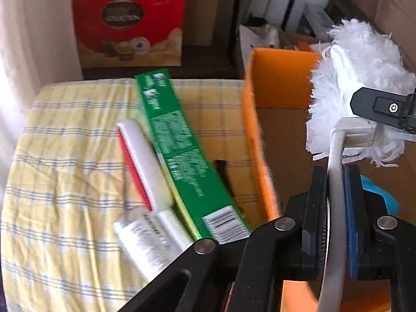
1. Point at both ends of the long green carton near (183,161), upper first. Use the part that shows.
(149,70) and (230,246)
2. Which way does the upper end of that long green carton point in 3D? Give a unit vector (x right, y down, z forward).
[-0.41, -0.75, 0.52]
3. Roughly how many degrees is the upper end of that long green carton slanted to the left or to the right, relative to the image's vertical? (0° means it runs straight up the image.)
left by 25 degrees
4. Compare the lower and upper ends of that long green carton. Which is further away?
upper
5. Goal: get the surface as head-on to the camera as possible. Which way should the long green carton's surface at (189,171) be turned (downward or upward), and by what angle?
turn it down by 31 degrees
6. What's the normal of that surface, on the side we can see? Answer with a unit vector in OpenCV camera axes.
[-0.01, -0.57, -0.82]
